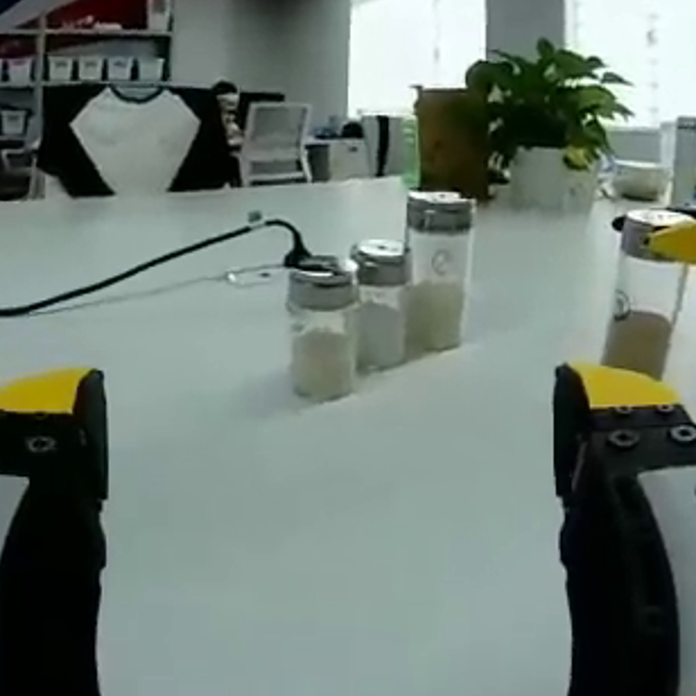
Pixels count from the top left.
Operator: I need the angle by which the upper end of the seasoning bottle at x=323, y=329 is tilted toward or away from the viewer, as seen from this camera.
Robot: toward by 27°
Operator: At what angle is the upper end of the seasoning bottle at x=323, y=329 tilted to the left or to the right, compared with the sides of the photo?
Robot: left by 1°
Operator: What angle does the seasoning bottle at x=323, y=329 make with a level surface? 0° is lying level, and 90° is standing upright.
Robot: 88°
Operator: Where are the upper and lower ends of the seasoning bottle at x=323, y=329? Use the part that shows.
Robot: x=322, y=258 and x=324, y=398
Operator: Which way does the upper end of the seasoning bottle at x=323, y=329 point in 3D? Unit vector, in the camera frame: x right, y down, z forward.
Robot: x=0.01, y=-0.88, z=-0.48
